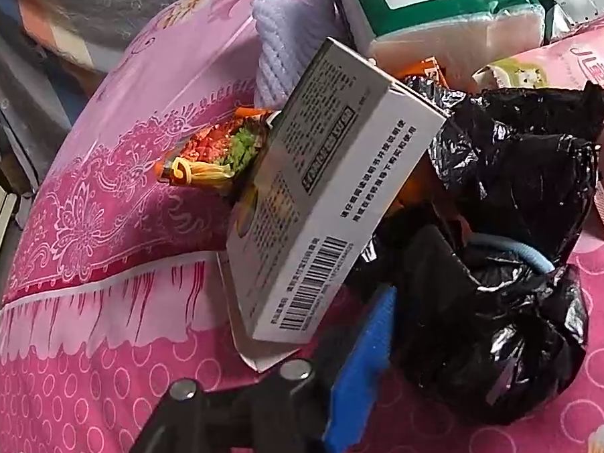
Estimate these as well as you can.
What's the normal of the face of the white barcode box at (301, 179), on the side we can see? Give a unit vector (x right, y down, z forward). x=-0.84, y=-0.23, z=-0.49
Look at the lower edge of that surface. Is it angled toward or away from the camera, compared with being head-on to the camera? toward the camera
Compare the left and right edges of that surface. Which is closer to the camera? the right edge
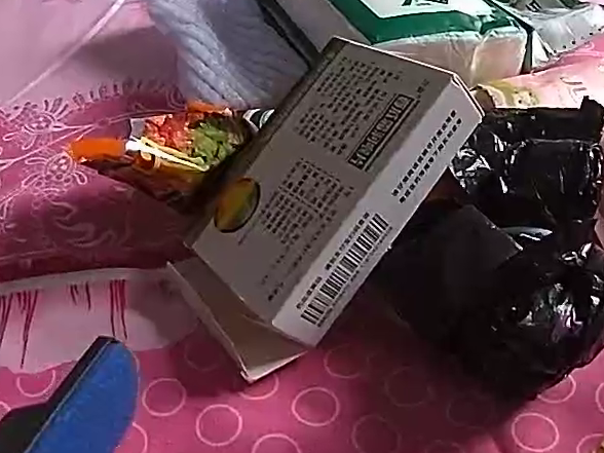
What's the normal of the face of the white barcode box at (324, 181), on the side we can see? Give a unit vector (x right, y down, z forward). x=-0.56, y=-0.42, z=-0.71
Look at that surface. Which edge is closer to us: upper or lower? the lower edge
